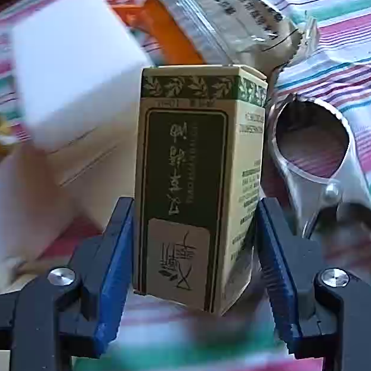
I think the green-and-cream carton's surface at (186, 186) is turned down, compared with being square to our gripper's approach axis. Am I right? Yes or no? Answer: No
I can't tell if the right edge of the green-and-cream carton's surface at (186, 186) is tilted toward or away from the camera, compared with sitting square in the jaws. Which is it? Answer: Toward
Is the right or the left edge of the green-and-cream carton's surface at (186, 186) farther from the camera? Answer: Left
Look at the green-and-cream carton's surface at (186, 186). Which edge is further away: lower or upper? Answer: Lower
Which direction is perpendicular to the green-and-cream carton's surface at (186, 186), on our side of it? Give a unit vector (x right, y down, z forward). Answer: (-0.45, 0.12, -0.88)
